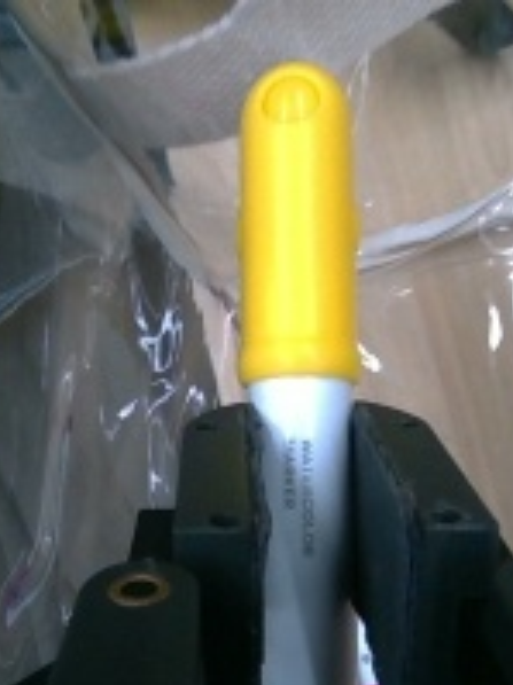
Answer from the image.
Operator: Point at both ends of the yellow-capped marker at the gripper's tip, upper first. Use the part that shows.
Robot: (297, 63) and (296, 382)
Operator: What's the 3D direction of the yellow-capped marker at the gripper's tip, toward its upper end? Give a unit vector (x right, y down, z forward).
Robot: (0.01, -0.99, 0.17)
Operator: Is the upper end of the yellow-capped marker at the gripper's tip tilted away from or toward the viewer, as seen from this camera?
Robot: Away
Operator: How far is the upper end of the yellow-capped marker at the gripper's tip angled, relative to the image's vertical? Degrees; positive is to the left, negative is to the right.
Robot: 0
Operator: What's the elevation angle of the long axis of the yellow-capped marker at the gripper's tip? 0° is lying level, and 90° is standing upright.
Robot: 3°
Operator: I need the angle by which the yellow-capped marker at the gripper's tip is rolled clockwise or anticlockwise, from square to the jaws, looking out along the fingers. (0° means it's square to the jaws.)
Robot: 0°
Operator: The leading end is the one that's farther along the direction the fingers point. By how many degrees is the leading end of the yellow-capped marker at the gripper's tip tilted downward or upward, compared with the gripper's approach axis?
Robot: 68° up
